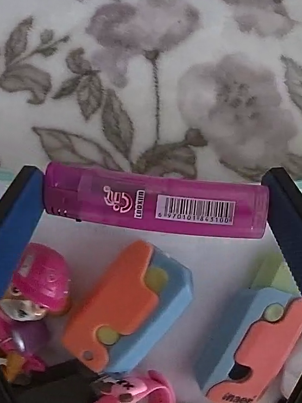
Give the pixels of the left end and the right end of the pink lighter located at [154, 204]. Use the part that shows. [43, 185] and [267, 213]
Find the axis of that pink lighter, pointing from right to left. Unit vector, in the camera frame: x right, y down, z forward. [-0.98, -0.13, 0.15]
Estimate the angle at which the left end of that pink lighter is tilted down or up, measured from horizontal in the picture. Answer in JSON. {"direction": "up", "degrees": 7}
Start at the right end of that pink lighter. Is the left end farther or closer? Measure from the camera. Farther.
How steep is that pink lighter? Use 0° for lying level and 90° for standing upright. 9 deg.
